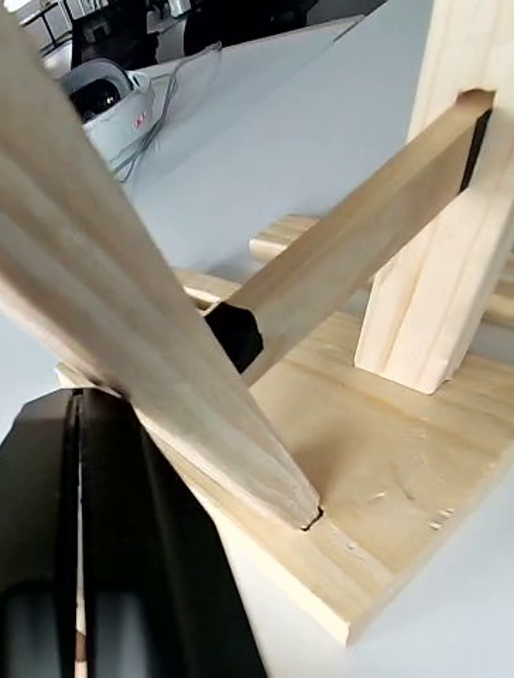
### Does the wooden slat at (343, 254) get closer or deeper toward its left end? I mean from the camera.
closer

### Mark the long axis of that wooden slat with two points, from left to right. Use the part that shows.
(228, 365) and (497, 98)

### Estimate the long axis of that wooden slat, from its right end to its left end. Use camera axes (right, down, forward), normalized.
x=-0.62, y=0.66, z=-0.42

